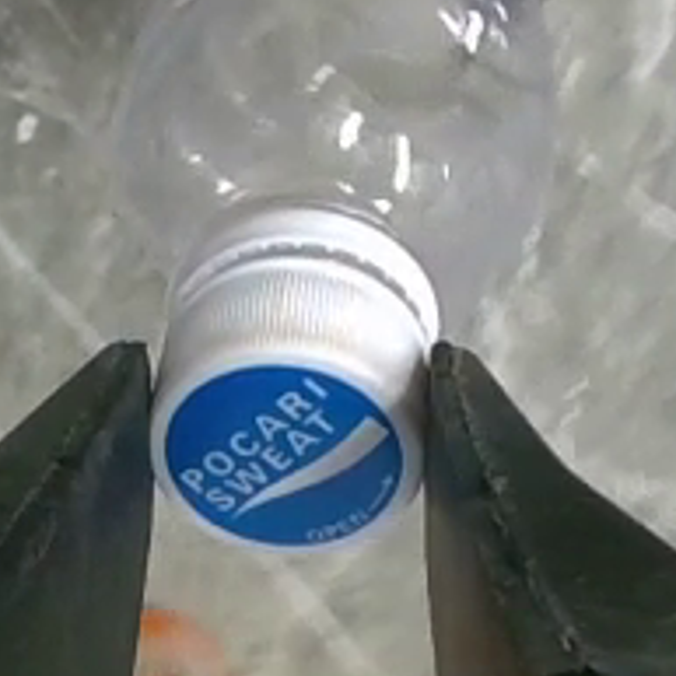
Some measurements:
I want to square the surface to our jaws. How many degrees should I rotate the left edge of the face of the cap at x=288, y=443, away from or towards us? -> 0 degrees
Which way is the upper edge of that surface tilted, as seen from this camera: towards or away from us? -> towards
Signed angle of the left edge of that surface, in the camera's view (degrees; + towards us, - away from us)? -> -3
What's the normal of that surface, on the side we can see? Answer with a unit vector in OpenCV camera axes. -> (-0.01, 0.56, -0.83)
